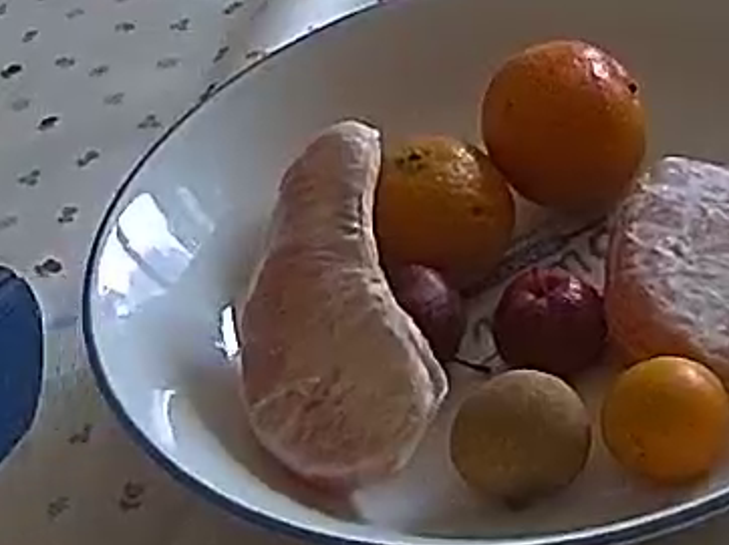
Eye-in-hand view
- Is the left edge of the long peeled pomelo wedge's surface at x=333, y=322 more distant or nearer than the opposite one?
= More distant
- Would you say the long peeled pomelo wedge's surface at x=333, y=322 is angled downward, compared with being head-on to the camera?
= No
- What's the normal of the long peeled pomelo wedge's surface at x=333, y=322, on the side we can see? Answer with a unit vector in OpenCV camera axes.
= [-0.51, -0.46, -0.73]
